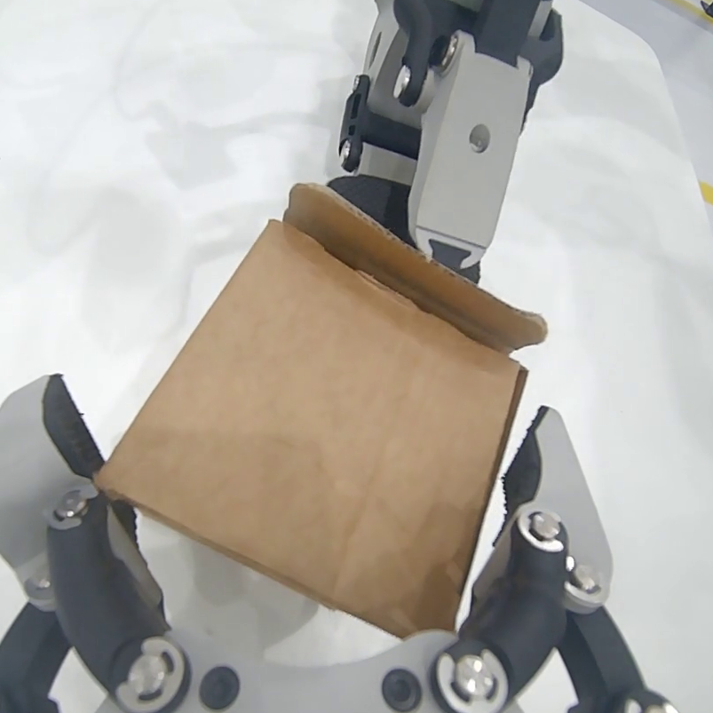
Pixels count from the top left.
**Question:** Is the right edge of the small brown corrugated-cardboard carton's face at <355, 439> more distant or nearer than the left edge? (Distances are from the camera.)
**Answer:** More distant.

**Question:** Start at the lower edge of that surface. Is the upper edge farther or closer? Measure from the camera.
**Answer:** Farther.

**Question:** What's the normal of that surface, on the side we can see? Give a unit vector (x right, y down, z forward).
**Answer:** x=0.34, y=-0.37, z=-0.86

